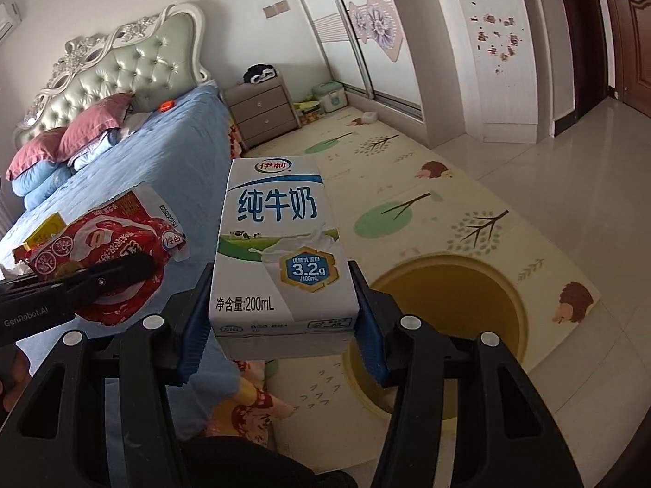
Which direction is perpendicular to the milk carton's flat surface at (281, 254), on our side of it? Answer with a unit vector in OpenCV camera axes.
x=0.08, y=-0.69, z=-0.72
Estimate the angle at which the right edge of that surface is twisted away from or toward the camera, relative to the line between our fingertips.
toward by 2 degrees
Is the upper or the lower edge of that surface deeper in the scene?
upper
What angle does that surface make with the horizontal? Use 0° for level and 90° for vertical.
20 degrees
